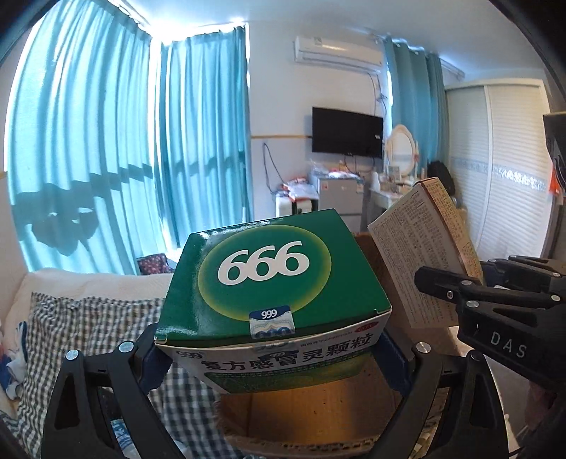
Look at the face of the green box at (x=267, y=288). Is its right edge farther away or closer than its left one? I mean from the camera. Closer
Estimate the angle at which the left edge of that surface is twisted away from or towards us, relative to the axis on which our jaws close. Away by 10°
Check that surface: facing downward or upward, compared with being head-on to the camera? Up
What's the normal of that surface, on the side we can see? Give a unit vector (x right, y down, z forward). (-0.13, -0.78, -0.62)
